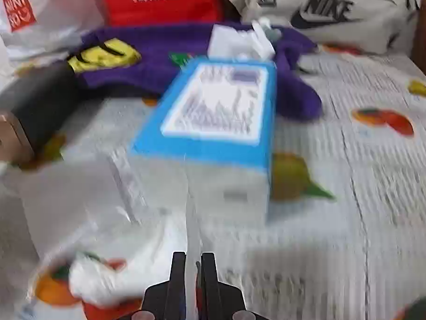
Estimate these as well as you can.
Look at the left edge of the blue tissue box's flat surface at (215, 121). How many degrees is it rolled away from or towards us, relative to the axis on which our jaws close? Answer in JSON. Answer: {"direction": "away", "degrees": 6}
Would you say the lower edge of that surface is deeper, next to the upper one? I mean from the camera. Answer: No
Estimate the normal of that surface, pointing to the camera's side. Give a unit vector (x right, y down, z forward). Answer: x=-0.05, y=-0.74, z=-0.67
